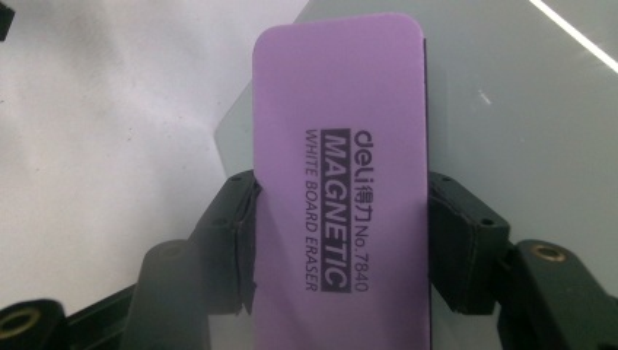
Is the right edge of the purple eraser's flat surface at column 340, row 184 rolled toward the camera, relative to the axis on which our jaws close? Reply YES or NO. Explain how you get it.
Normal (right, down, forward): [-0.22, 0.01, -0.98]
Line between the fingertips: [1.00, 0.01, 0.01]
Result: YES
